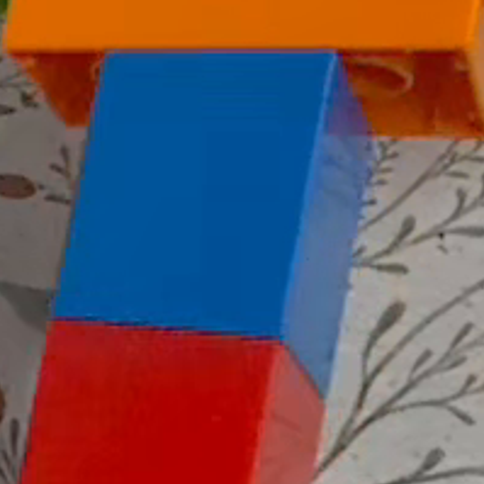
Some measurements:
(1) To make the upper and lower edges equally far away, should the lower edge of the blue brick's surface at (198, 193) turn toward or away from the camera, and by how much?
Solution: turn it 24 deg away from the camera
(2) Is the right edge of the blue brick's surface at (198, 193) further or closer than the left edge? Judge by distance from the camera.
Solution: closer
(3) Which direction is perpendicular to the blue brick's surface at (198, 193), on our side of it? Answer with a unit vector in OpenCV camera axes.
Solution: x=-0.17, y=-0.38, z=-0.91
